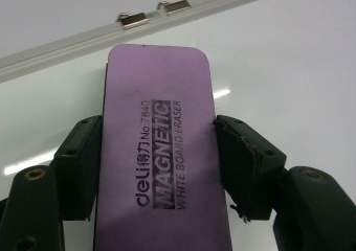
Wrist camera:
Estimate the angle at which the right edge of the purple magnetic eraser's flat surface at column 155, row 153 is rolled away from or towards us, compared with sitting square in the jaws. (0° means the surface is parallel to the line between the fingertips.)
3° away
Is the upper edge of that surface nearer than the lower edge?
No
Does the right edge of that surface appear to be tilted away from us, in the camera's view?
Yes
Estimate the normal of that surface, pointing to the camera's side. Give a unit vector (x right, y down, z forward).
[0.22, -0.38, -0.90]
